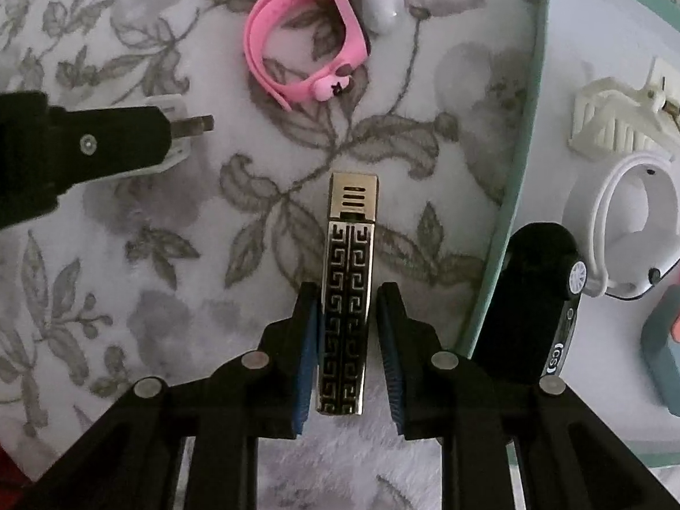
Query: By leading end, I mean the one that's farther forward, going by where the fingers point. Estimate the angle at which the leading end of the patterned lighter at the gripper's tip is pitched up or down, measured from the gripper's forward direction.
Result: Up by 70 degrees
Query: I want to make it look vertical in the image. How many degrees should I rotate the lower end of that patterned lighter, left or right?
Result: Turn it right by 5 degrees
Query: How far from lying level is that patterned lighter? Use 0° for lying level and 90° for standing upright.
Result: 5 degrees
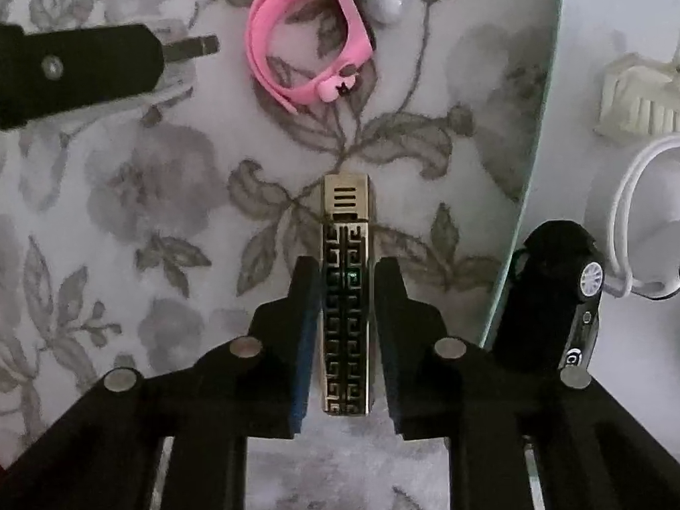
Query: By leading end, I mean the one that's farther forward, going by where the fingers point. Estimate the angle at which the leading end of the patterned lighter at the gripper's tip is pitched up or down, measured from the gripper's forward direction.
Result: Up by 63 degrees
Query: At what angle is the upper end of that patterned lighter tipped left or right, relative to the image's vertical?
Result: 0 degrees
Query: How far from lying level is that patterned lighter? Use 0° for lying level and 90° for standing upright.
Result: 1 degree
